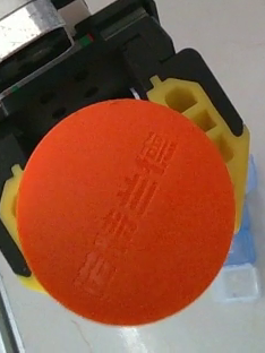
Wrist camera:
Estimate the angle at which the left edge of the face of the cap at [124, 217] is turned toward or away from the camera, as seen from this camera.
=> 1 degree away.
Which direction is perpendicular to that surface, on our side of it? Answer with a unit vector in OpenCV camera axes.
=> x=0.00, y=-0.05, z=-1.00
